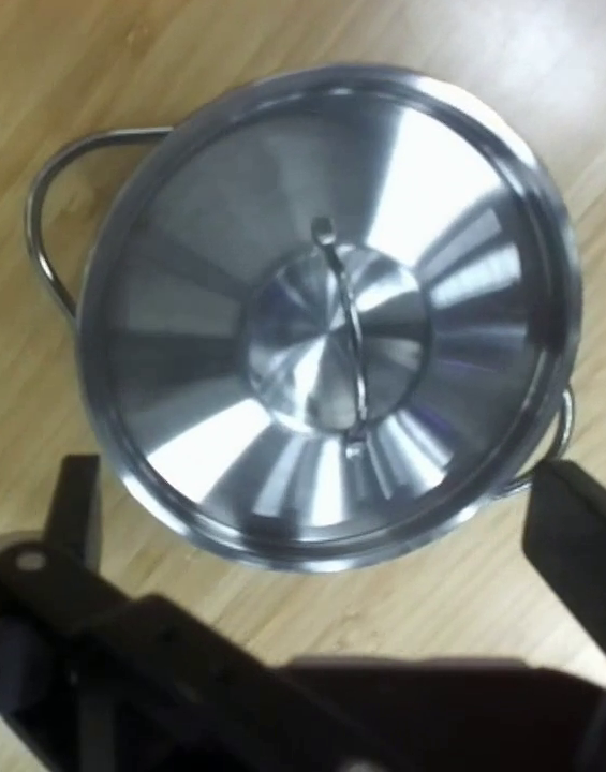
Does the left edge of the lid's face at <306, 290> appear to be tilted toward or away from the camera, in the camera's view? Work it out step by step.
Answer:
Normal (right, down, forward): x=0.20, y=0.26, z=-0.94
Result: toward
